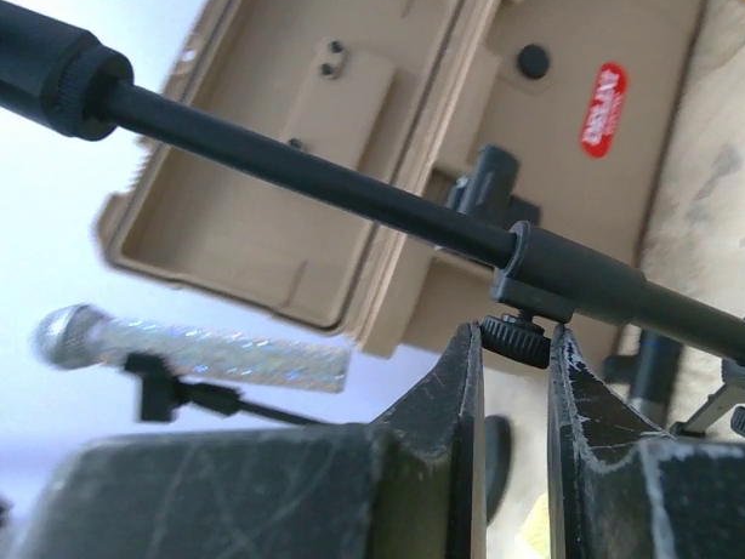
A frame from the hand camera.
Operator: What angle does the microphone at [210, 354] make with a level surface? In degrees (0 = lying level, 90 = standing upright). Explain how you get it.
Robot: Ends: right [346, 375]; left [37, 326]
Axis, left to right (right, down, forward): (0.98, 0.21, -0.02)
Up: (-0.94, -0.34, -0.05)
Result: 81°
